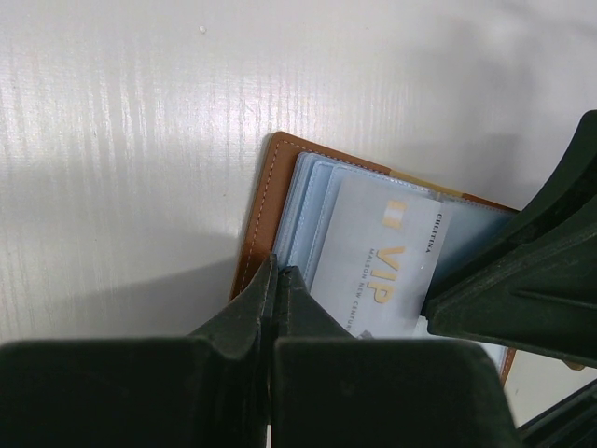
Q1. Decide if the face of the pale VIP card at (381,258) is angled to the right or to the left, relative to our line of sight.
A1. To the right.

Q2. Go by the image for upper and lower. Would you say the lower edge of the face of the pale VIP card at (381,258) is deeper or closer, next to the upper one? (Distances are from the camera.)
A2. Deeper.

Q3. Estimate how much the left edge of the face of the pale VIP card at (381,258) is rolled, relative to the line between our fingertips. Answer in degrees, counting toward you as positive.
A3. 10

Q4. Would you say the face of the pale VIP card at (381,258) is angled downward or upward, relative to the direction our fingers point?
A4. Upward.

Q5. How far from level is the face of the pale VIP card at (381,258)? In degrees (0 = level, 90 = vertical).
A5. 20°.

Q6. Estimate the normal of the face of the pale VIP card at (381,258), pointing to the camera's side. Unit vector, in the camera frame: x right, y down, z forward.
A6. x=0.17, y=0.17, z=-0.97

